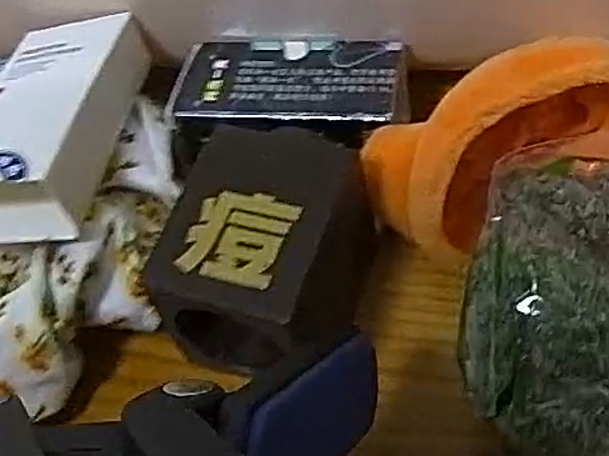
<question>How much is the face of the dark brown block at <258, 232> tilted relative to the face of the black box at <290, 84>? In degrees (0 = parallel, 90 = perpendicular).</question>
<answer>1 degree</answer>
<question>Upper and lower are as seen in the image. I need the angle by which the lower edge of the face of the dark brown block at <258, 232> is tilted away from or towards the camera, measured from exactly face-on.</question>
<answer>Towards by 36 degrees</answer>
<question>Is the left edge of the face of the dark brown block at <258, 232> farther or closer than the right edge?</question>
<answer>Farther</answer>
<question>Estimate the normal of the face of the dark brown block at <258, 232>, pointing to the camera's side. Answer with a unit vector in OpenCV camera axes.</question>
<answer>(-0.19, -0.57, -0.80)</answer>
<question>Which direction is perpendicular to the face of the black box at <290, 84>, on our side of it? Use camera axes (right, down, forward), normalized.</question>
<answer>(-0.18, -0.57, -0.80)</answer>
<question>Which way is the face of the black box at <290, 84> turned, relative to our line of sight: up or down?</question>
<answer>Up</answer>
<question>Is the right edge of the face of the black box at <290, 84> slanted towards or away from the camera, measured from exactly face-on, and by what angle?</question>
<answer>Towards by 14 degrees</answer>
